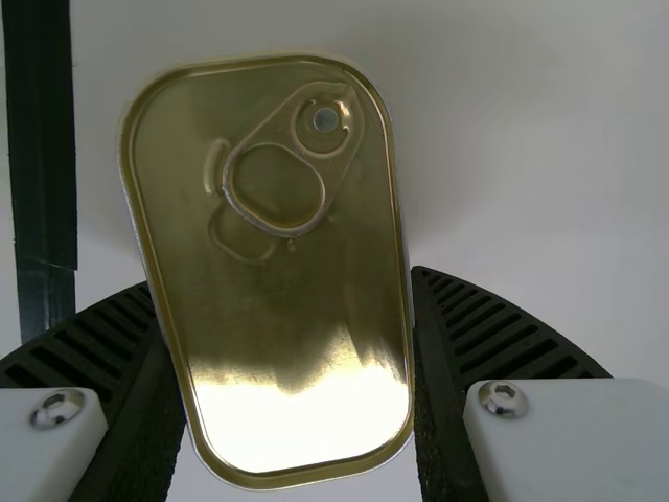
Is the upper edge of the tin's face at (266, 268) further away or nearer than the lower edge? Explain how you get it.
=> Normal (right, down, forward): x=0.12, y=0.17, z=-0.98
Result: nearer
